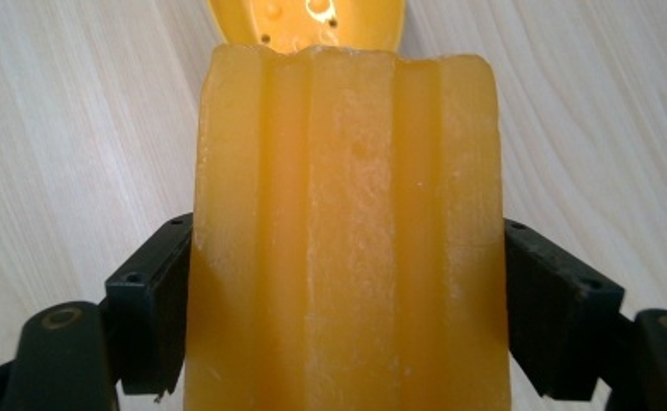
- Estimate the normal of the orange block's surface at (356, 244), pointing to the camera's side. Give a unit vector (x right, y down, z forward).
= x=0.07, y=-0.11, z=-0.99
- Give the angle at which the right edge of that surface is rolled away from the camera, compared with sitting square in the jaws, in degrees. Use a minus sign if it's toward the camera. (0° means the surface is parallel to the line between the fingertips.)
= -1
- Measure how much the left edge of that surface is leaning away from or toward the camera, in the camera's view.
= Toward the camera by 8°
